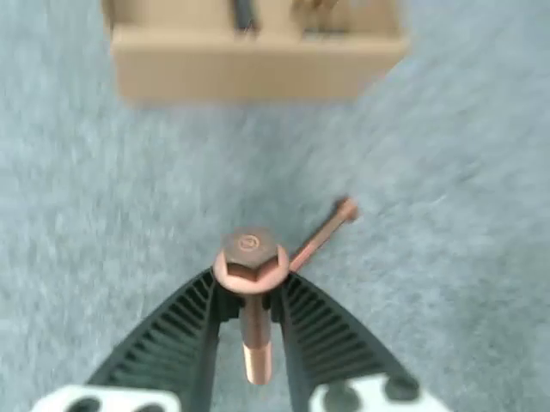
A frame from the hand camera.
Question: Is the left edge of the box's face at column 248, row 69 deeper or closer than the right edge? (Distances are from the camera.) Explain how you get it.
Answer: Normal (right, down, forward): [0.16, 0.97, -0.19]
Result: closer

